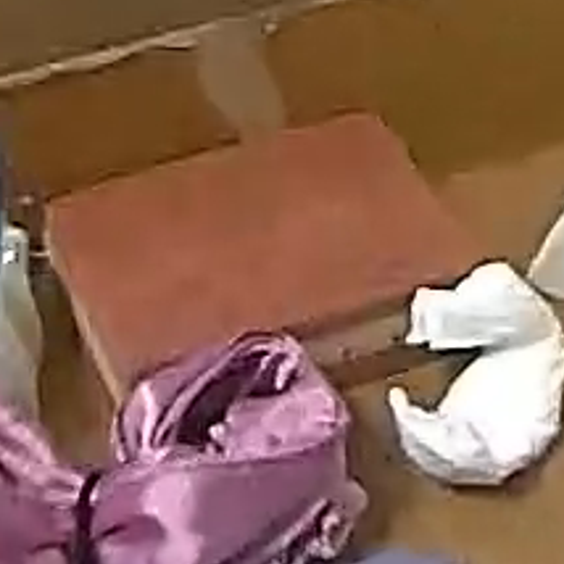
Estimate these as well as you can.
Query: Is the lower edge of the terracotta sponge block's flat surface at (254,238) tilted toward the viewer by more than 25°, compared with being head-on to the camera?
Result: Yes.
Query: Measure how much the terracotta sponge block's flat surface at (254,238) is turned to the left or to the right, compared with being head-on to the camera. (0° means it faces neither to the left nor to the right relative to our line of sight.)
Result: To the left by 2°.
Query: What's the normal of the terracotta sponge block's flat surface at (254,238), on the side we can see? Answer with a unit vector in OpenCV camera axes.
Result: (-0.01, -0.70, -0.71)
